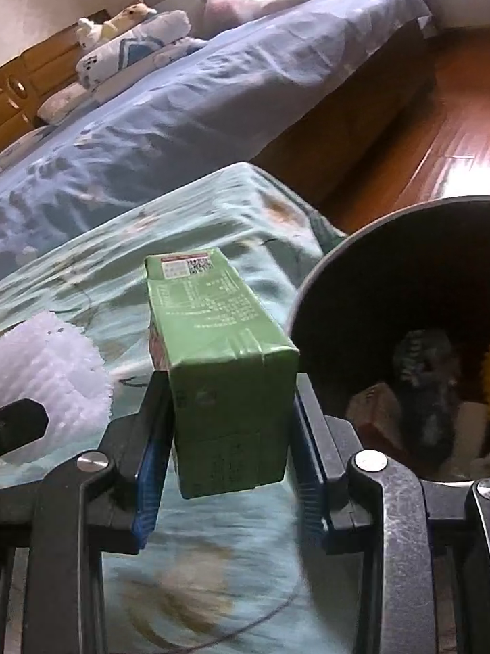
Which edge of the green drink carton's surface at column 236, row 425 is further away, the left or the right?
the right edge
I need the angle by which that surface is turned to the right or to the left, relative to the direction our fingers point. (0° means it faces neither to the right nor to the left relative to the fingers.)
6 deg to the right
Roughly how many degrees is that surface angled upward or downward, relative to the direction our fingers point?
6 deg downward
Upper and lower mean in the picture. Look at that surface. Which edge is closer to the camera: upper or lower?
the upper edge
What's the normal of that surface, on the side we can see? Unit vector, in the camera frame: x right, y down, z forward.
(0.15, 0.46, -0.87)
